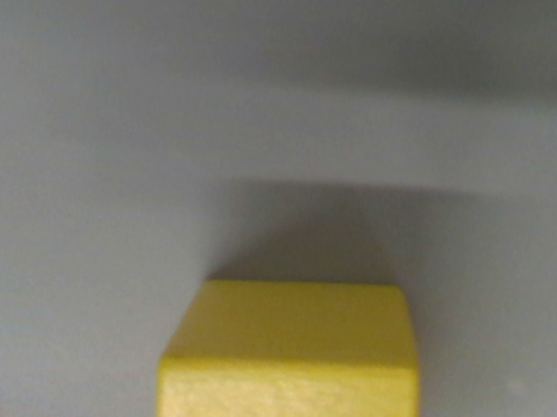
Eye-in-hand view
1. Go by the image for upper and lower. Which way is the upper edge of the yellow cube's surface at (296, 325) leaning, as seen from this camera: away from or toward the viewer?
Away.
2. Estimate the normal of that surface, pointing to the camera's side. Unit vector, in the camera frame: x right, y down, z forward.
(0.03, -0.97, -0.23)
